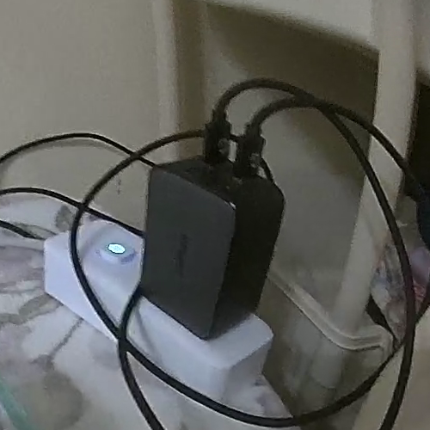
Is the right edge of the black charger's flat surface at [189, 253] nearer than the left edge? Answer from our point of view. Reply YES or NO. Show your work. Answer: Normal (right, down, forward): (-0.54, 0.27, -0.80)
Result: YES
